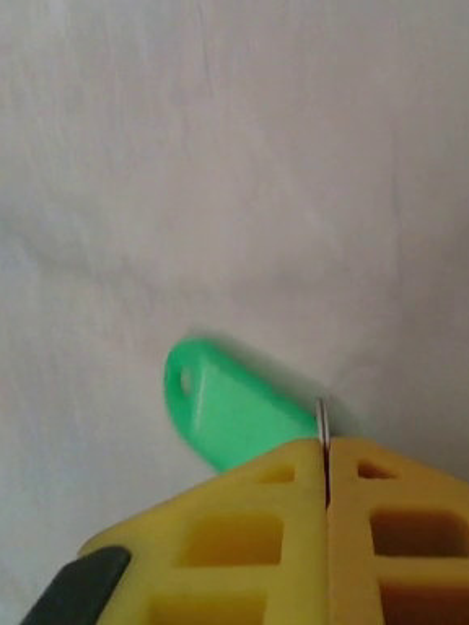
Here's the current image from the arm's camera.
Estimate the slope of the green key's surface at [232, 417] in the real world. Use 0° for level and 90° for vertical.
2 degrees

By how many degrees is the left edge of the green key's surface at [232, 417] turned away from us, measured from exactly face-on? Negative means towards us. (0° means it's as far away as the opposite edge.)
50

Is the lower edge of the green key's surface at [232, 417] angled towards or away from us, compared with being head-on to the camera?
Away from us

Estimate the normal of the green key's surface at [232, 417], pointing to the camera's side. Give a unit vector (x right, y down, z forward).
[-0.75, 0.12, -0.65]

